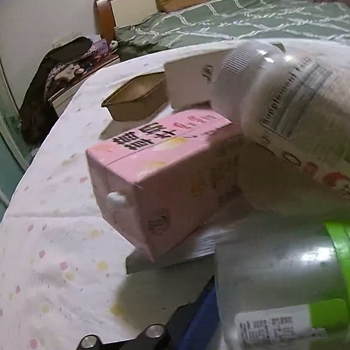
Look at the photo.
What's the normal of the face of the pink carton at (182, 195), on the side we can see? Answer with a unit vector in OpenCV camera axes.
[0.50, 0.27, -0.82]

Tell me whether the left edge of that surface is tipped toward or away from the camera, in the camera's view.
toward

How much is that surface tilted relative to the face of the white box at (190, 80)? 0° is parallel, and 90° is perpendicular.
44 degrees

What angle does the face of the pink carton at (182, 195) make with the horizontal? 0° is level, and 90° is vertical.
79 degrees

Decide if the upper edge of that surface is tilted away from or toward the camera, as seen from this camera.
toward

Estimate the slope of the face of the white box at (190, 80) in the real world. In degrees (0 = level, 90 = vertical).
59 degrees

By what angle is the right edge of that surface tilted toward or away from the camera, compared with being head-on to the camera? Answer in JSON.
{"direction": "toward", "degrees": 12}

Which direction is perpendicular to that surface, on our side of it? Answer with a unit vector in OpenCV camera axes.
[-0.24, 0.25, -0.94]

